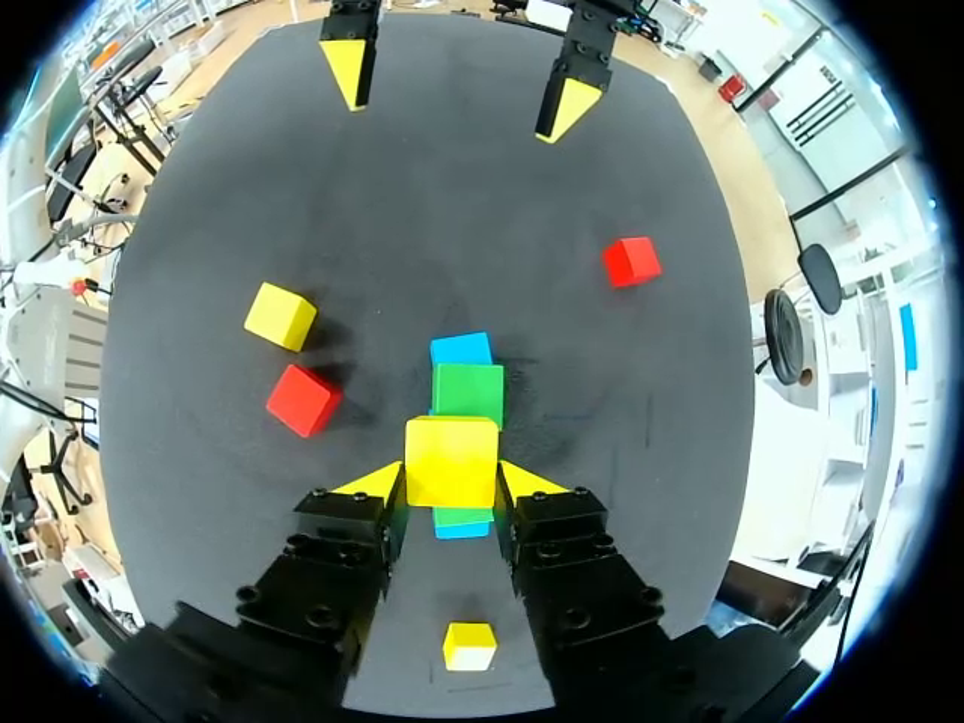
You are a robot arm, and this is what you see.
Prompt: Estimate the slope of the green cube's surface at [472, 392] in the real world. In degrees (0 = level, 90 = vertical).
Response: 1 degree

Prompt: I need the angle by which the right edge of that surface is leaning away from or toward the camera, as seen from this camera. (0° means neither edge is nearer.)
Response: 9 degrees away

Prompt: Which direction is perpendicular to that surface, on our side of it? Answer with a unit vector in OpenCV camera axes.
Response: [0.18, -0.11, -0.98]

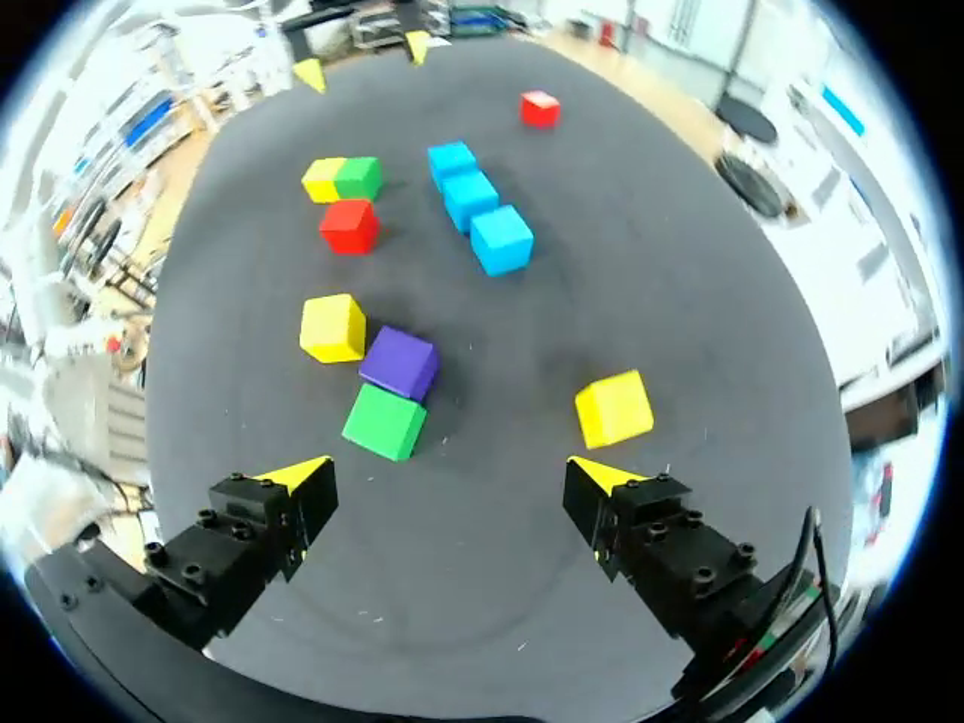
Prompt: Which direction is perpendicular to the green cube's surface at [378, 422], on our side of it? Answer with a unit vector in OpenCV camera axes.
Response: [0.03, -0.29, -0.96]

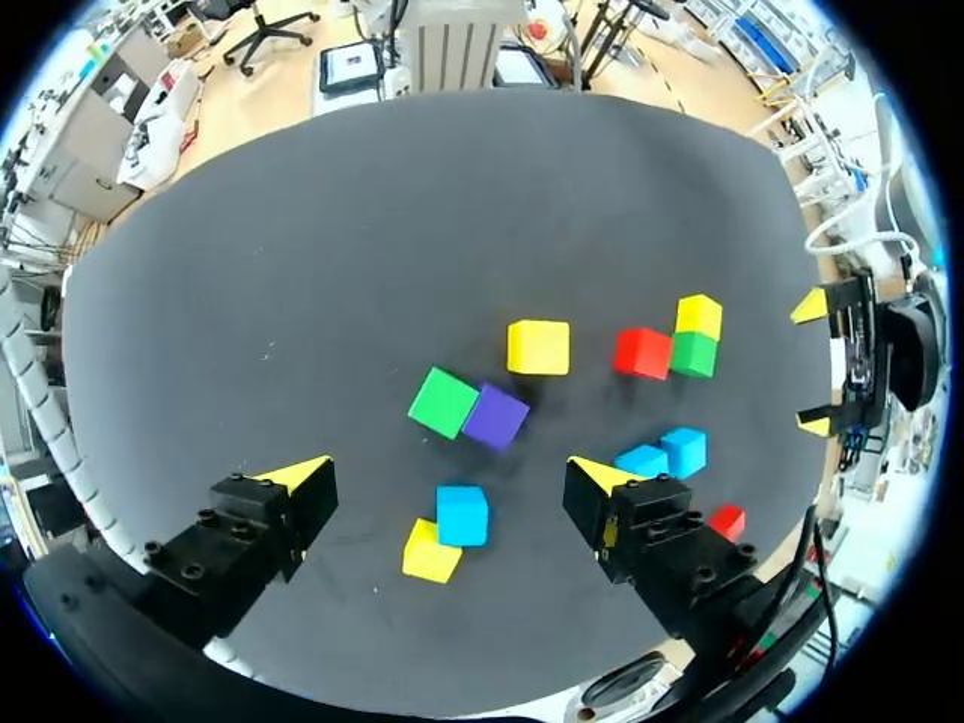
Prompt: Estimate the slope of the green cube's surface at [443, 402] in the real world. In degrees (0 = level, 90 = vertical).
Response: 1 degree

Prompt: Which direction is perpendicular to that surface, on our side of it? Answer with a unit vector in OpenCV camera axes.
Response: [0.14, 0.01, -0.99]

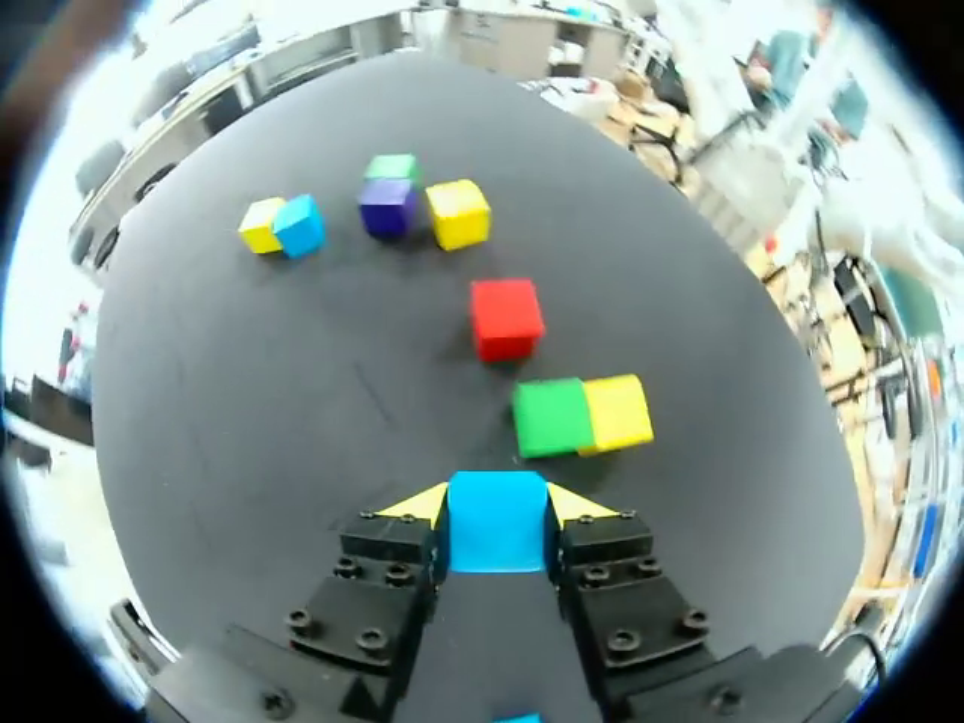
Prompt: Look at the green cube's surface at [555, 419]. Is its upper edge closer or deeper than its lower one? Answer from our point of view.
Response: deeper

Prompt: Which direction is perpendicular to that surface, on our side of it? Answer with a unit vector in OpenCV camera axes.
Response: [0.03, -0.34, -0.94]

